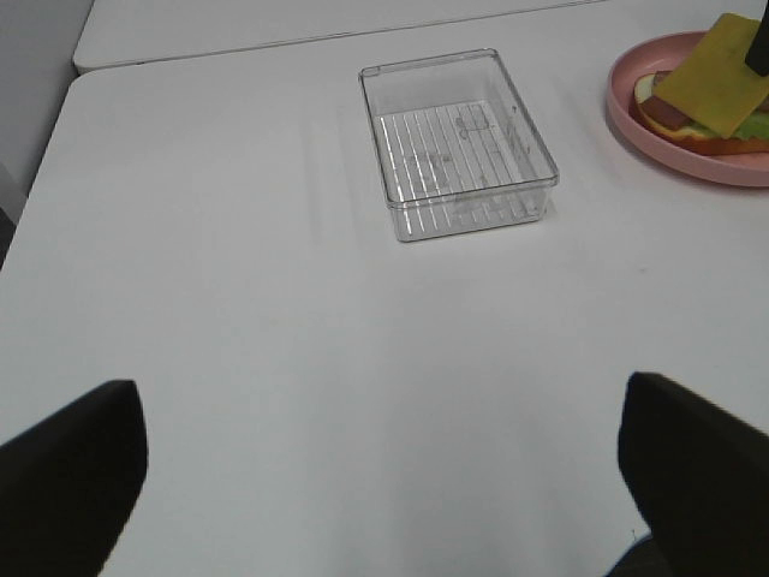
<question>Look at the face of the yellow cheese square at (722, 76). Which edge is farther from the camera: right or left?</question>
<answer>Left.</answer>
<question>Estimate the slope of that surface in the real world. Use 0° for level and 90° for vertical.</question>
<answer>59 degrees.</answer>
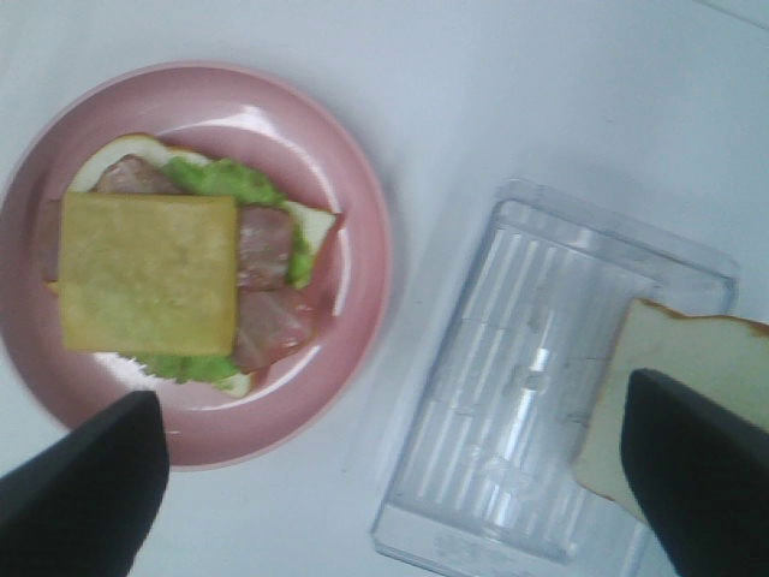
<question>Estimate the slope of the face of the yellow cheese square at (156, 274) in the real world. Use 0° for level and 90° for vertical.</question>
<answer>6 degrees.</answer>
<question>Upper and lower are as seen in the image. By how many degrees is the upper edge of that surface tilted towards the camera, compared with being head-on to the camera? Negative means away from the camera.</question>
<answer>6</answer>
